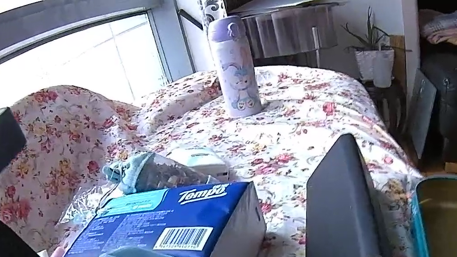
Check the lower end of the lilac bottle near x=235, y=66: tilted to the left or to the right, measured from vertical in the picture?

Right

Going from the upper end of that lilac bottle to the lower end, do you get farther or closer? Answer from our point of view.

Farther

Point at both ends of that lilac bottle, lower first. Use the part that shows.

x=247, y=115 and x=222, y=18

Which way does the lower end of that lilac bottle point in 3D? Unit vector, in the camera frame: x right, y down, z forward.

[0.28, 0.91, 0.31]

